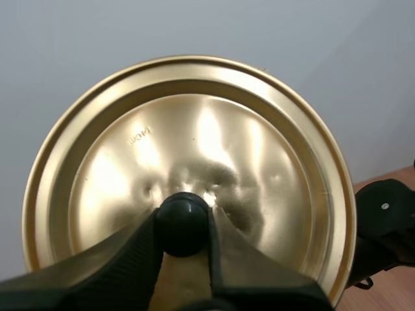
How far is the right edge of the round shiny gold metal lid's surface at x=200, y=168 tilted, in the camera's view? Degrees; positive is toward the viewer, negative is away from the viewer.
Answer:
4
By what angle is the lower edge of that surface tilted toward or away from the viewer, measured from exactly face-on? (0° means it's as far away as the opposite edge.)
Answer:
3° toward the viewer
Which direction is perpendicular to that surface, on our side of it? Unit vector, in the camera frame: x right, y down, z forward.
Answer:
[-0.04, -0.11, -0.99]
